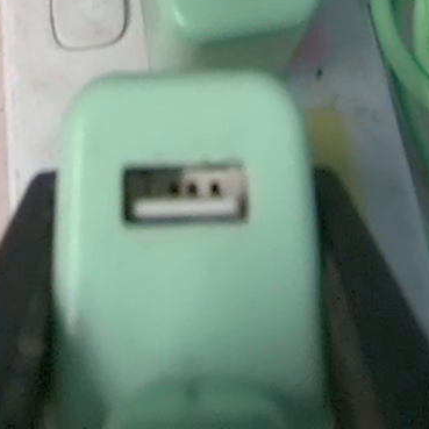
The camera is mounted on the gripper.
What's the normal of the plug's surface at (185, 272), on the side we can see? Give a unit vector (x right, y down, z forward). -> (0.07, -0.01, -1.00)
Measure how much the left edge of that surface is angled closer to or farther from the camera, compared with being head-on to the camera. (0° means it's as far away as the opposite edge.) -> Closer by 2°.
